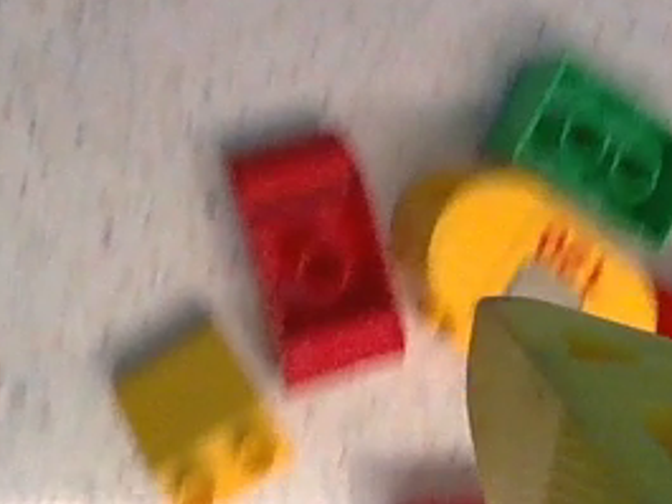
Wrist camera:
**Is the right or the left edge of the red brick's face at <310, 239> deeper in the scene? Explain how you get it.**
Normal (right, down, forward): x=0.19, y=0.20, z=-0.96
Result: The right edge

